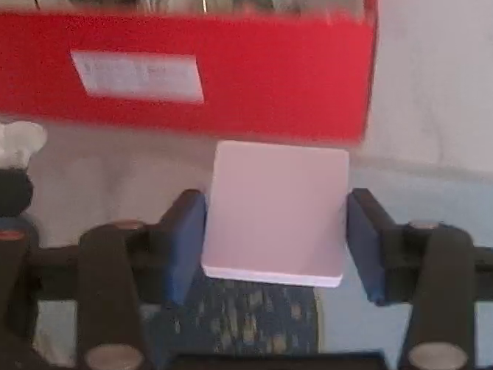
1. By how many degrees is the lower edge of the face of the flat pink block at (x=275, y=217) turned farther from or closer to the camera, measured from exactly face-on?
closer to the camera by 19°
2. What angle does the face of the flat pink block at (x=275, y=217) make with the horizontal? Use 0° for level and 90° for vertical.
11°
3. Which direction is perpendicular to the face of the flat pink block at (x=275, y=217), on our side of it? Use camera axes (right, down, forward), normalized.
[-0.03, -0.38, -0.92]
